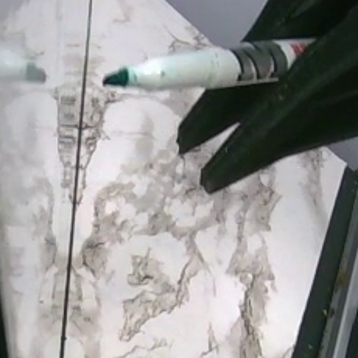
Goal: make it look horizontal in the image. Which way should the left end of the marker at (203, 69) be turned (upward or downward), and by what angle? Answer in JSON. {"turn": "up", "degrees": 7}
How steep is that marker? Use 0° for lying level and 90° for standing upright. 4 degrees
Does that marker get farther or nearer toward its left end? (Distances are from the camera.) nearer
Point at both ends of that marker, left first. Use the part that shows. (103, 82) and (311, 55)
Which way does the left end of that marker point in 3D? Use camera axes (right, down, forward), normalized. x=-0.68, y=0.15, z=-0.72
